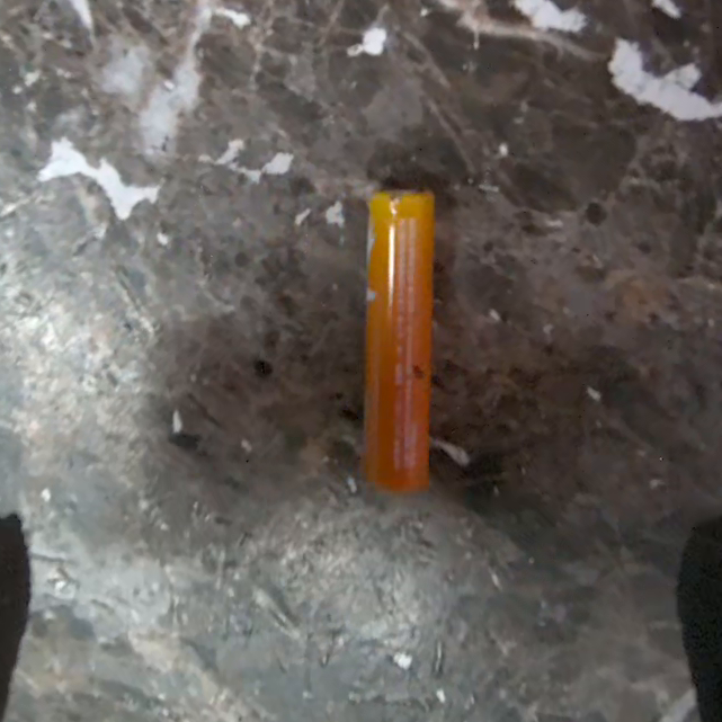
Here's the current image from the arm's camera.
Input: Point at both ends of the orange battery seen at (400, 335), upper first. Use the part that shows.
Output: (407, 192) and (391, 491)
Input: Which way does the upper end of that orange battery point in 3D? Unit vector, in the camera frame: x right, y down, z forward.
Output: x=0.06, y=-0.96, z=-0.27
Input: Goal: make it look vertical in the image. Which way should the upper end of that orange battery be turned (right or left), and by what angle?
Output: Turn it 3 degrees left.
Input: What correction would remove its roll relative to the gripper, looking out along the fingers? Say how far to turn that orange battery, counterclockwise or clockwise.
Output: Turn it 4 degrees counterclockwise.
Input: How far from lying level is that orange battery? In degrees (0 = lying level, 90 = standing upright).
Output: 2 degrees.
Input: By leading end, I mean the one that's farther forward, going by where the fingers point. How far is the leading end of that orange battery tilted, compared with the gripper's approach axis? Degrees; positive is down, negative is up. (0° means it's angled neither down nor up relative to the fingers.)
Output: -63
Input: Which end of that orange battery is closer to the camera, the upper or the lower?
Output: The upper end.
